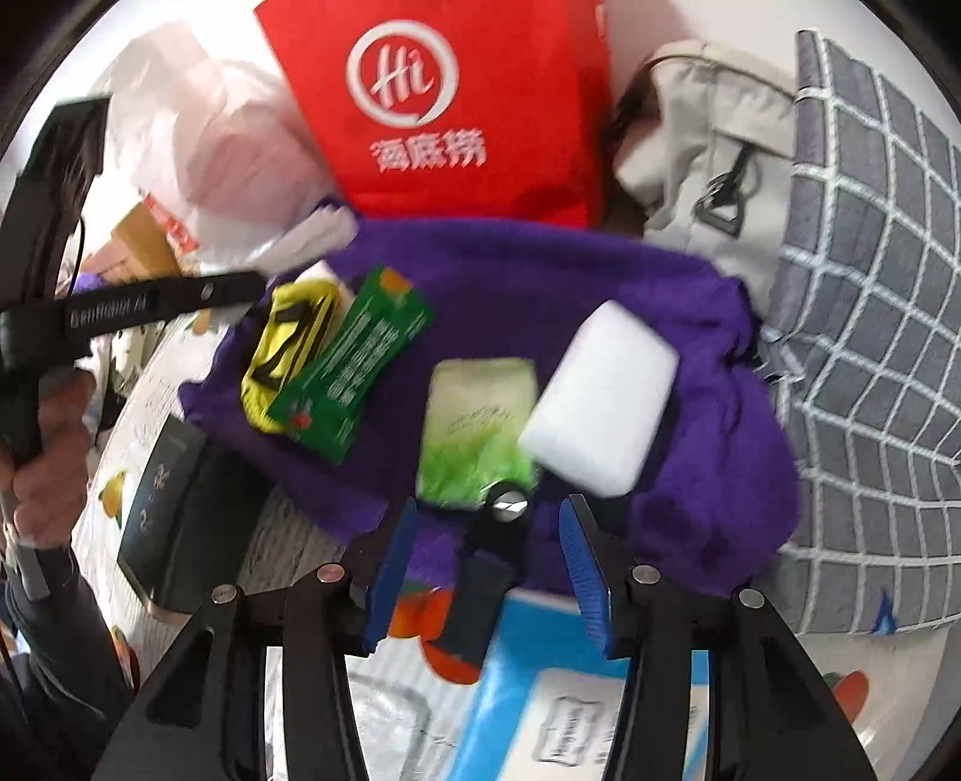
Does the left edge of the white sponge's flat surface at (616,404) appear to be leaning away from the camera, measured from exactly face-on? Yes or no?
No

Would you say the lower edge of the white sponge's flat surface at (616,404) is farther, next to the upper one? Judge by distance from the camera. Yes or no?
No

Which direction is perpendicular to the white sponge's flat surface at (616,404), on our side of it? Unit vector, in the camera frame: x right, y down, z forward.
(0.20, -0.30, -0.93)

